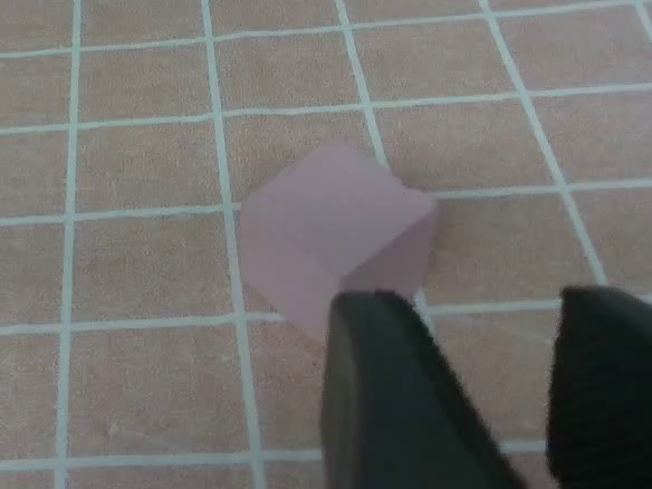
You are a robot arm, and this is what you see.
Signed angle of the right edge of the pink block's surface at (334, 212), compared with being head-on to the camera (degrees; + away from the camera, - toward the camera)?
3
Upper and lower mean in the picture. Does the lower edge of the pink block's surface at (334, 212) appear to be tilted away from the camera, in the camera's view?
no
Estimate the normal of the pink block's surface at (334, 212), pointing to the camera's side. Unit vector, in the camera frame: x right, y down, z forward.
x=0.04, y=-0.63, z=-0.78
